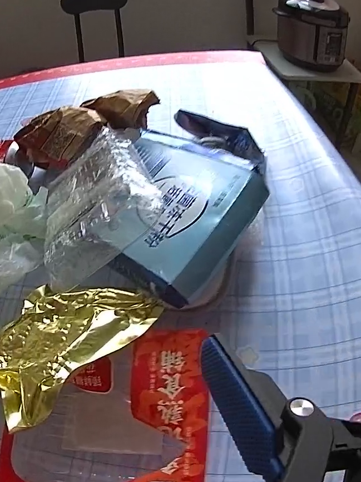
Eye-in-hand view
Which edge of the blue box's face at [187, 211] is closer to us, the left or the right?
Right.
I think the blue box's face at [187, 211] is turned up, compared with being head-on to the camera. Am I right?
Yes.
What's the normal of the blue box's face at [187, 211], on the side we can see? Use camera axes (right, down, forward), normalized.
x=-0.27, y=-0.56, z=-0.79
